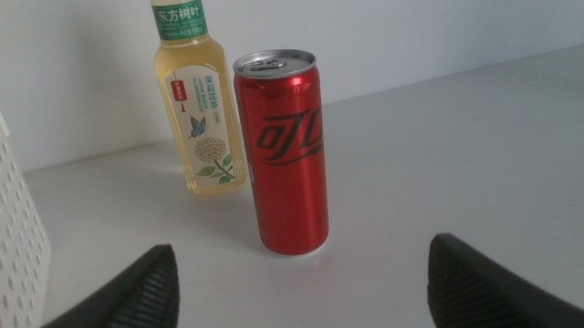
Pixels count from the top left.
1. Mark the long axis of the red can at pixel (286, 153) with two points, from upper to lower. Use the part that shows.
(274, 49) and (297, 255)
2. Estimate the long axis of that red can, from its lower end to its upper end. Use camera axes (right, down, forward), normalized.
[-0.08, -0.82, -0.56]
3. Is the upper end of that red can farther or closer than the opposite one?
Closer.
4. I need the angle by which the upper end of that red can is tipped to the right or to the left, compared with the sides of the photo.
To the left by 6°.
